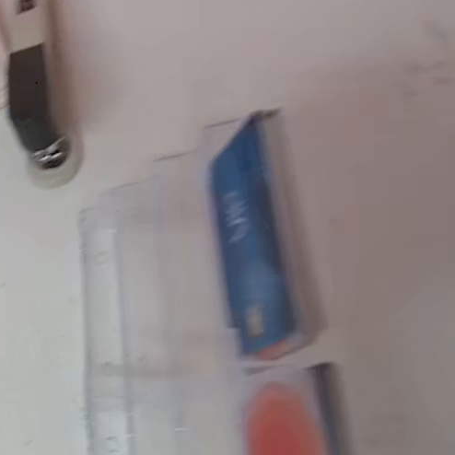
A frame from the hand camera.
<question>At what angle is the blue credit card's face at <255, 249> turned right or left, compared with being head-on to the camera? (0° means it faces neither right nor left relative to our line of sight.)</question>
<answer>61° left</answer>
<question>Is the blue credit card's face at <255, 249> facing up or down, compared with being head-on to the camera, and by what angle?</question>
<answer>5° up</answer>
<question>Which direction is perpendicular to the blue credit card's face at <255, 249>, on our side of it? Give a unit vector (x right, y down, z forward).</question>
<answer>x=-0.89, y=-0.05, z=-0.45</answer>
